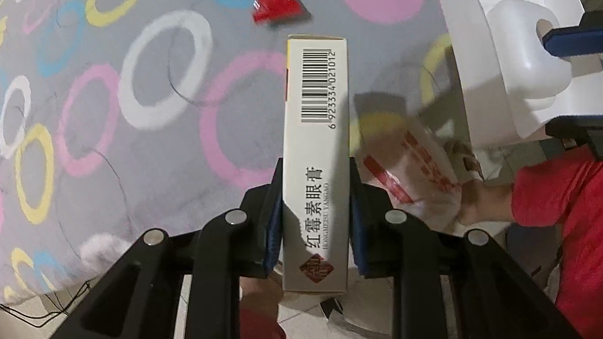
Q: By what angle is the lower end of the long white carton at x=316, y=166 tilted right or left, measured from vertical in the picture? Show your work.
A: Ends: lower x=312, y=295; upper x=319, y=35
Result: 1 degree left
